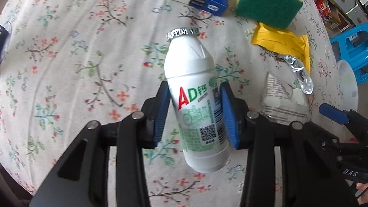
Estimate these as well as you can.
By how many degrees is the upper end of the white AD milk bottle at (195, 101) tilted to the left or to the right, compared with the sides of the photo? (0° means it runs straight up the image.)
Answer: To the left by 11 degrees.
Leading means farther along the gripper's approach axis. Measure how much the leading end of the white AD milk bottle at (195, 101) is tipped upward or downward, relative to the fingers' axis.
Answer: Upward by 67 degrees.
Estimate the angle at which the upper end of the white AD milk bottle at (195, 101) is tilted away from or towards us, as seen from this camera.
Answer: Towards us by 16 degrees.
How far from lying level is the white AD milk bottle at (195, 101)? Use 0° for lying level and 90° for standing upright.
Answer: 14 degrees.
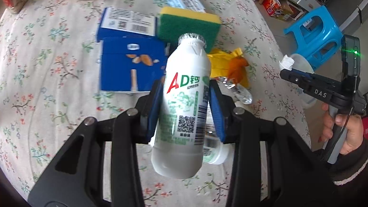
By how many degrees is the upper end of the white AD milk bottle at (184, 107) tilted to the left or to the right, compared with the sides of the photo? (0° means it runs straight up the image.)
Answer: To the right by 7 degrees.
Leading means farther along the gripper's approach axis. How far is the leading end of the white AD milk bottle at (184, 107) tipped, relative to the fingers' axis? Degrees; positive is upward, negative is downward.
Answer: 49
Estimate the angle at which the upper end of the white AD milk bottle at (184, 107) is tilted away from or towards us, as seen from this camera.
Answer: Away from us by 4 degrees.
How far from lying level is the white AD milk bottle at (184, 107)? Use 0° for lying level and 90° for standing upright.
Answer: 8 degrees.
